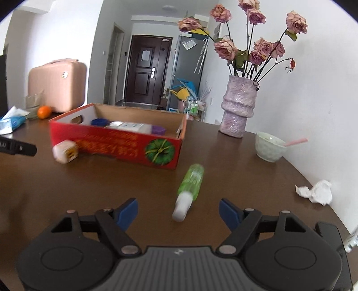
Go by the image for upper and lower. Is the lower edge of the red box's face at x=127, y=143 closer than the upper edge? no
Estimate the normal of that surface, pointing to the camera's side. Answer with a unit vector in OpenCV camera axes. (-0.06, 0.41, -0.91)
